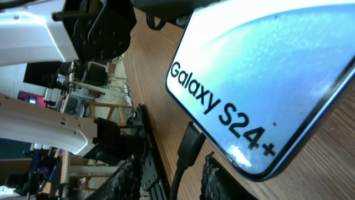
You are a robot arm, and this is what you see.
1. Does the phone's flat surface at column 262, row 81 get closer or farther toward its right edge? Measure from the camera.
closer
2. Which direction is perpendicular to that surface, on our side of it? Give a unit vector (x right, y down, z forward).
x=-0.79, y=-0.11, z=-0.60
